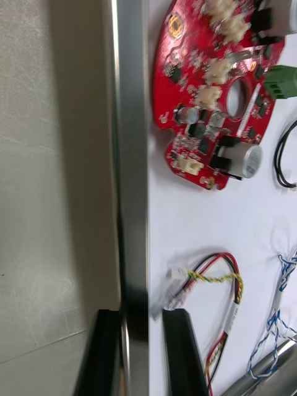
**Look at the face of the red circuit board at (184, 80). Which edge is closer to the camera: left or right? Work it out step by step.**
Normal (right, down, forward): (0.54, 0.30, -0.79)
Result: the left edge

